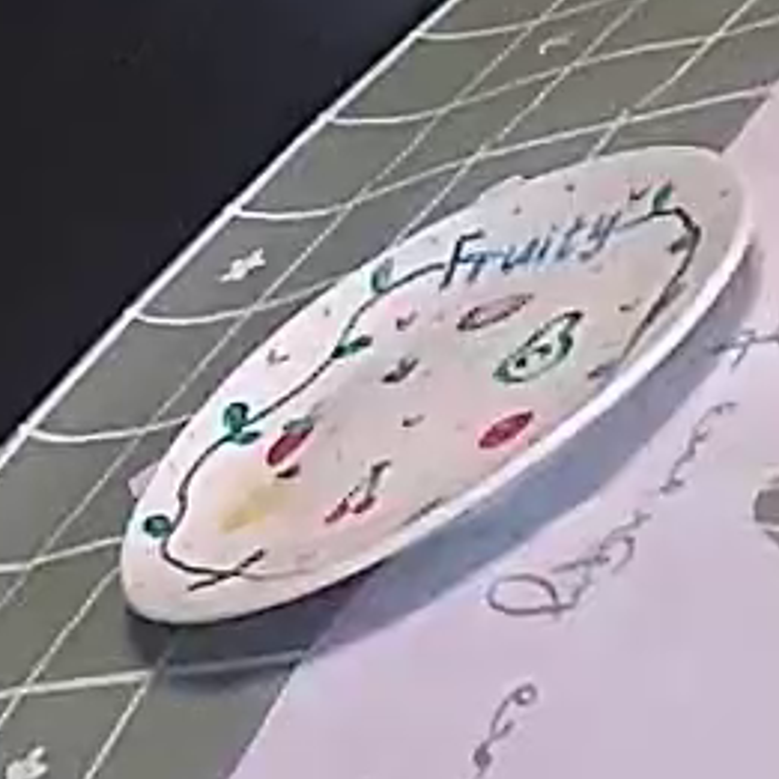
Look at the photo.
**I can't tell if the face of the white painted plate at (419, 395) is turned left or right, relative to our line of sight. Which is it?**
left

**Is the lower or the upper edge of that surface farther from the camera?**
upper

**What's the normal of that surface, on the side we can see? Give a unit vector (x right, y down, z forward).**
(-0.50, -0.78, -0.37)

